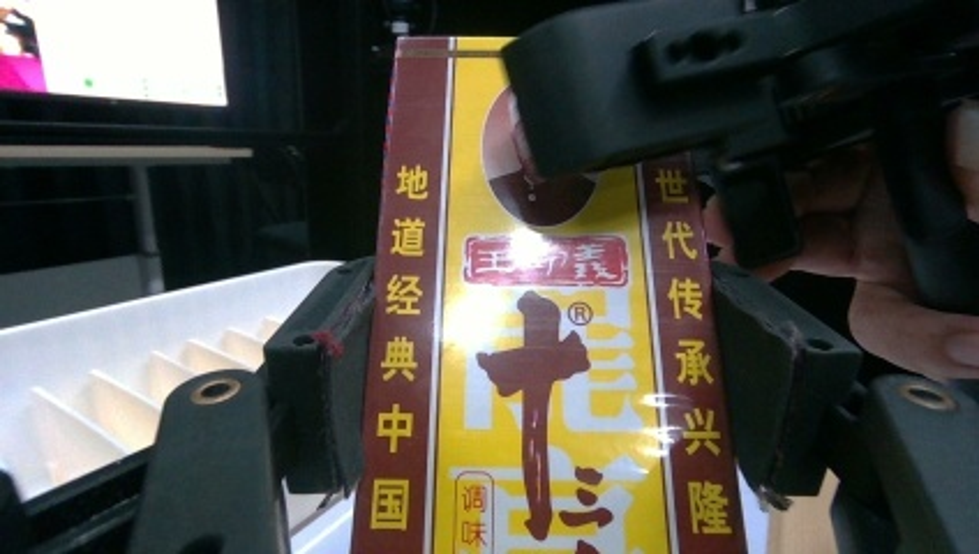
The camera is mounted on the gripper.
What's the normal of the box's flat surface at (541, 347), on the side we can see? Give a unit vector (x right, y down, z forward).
(-0.01, -0.31, -0.95)
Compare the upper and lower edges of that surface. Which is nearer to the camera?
The lower edge
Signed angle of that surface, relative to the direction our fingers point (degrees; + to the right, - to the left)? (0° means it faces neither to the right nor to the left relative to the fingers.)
-1
